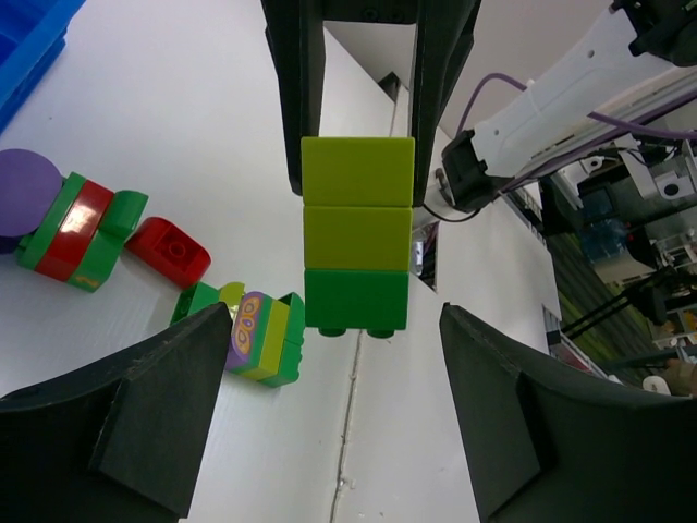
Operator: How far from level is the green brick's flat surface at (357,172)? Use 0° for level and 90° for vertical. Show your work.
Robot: Normal (right, down, forward): [-0.04, 0.26, -0.96]
Up: [0.70, -0.36, -0.62]
Result: 62 deg.
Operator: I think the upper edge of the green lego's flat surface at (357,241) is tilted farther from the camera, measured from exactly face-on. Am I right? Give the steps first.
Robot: Normal (right, down, forward): [-0.04, 0.26, -0.96]
Result: No.
